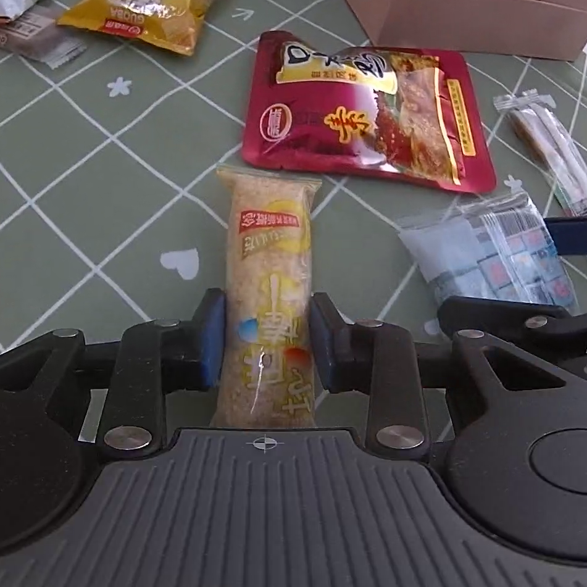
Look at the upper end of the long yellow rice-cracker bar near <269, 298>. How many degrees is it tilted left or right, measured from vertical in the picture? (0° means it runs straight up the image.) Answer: right by 2 degrees
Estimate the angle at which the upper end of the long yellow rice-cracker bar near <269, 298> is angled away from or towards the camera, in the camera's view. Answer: away from the camera by 22 degrees
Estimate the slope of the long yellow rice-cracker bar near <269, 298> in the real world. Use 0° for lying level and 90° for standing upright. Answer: 1 degree
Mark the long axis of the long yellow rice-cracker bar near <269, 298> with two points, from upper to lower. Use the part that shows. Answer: <273, 165> and <265, 429>
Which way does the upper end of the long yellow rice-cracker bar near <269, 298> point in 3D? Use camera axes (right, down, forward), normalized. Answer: x=0.00, y=-0.93, z=0.36
